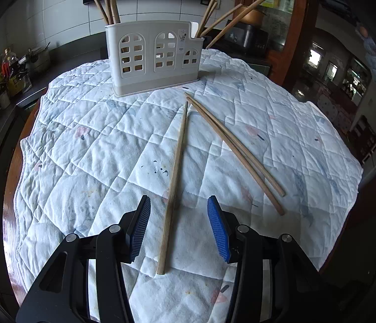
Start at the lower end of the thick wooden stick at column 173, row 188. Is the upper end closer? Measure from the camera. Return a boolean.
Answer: False
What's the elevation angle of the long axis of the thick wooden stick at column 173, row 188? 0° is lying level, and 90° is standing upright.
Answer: 1 deg.
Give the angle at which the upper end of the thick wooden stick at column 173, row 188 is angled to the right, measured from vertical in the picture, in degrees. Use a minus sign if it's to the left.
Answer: 9
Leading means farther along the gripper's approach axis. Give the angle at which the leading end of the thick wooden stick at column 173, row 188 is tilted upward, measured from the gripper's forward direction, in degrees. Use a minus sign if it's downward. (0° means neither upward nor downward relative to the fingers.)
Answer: 39
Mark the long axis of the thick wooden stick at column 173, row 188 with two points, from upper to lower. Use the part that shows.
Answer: column 186, row 101 and column 160, row 274
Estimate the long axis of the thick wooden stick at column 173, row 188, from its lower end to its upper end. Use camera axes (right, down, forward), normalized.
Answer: x=0.09, y=-0.81, z=0.58
